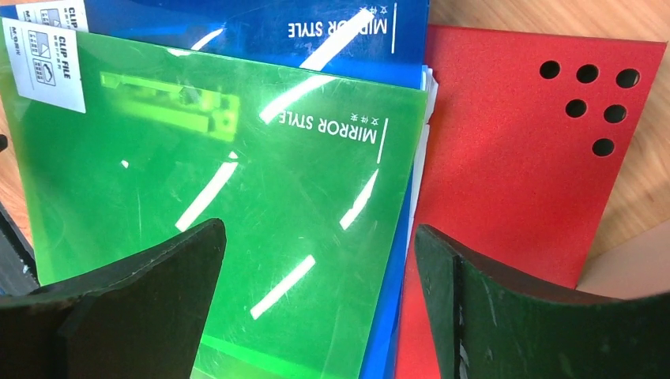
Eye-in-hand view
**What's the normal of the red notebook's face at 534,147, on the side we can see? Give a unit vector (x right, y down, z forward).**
[-0.32, 0.20, -0.93]

